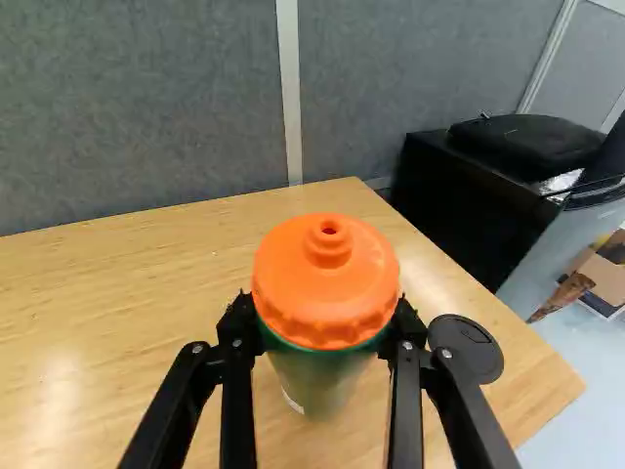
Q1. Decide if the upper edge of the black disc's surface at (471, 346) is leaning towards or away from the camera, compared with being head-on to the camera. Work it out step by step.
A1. Normal (right, down, forward): [0.00, -0.79, -0.61]
Result: away from the camera

